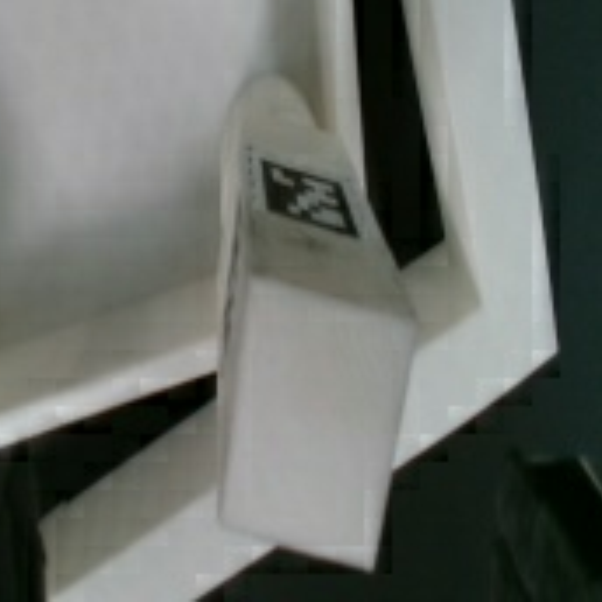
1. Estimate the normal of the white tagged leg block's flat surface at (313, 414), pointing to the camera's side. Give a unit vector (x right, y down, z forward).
[0.12, 0.42, -0.90]
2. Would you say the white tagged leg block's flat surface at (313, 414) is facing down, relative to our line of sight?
Yes.
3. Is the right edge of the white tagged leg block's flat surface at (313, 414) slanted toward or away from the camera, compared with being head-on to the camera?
Away from the camera.
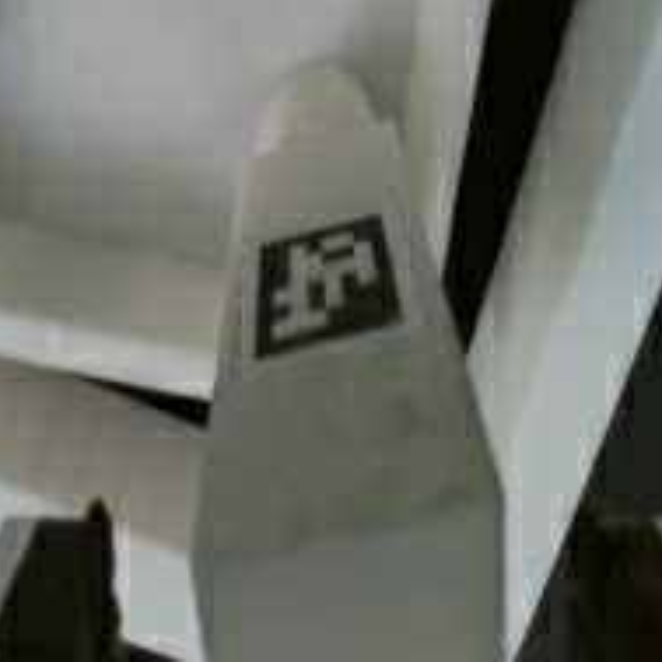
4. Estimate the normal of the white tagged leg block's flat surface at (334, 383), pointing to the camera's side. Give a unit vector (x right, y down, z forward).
[-0.12, -0.86, -0.50]
